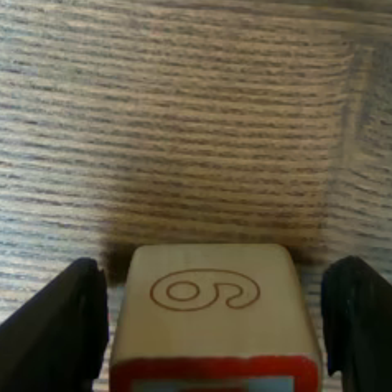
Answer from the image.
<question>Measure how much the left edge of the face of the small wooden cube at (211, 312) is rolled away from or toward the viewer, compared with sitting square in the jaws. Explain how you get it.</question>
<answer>Normal (right, down, forward): (0.00, -0.89, -0.46)
Line between the fingertips: (1.00, 0.01, -0.05)
Result: 0°</answer>
